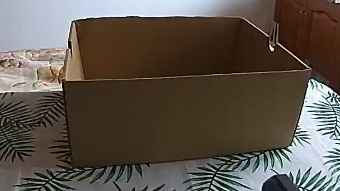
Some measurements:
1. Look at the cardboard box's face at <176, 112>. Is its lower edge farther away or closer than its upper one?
farther away
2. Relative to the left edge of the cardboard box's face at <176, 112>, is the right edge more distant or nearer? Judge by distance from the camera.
more distant
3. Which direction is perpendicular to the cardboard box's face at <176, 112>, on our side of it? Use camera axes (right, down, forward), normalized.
x=0.22, y=0.51, z=-0.83
